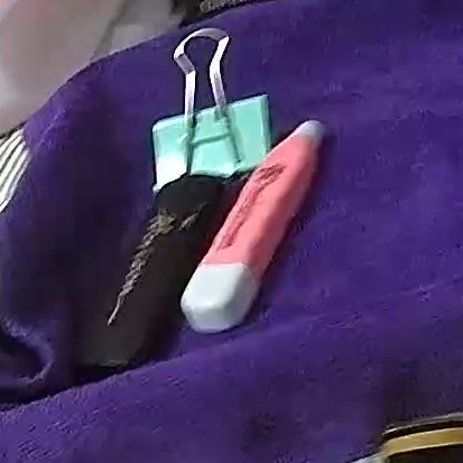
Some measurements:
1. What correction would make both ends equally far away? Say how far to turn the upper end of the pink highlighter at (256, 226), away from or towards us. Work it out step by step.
Ends: upper (318, 122); lower (199, 333)
Axis, lower to upper (right, down, forward): x=0.37, y=-0.63, z=0.69
Result: Turn it towards us by 46°.
